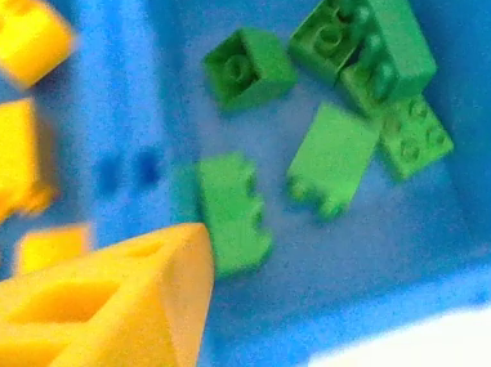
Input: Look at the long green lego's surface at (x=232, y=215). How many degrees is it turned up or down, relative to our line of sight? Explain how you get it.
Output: Normal (right, down, forward): [-0.04, -0.23, -0.97]
Result: 10 degrees up
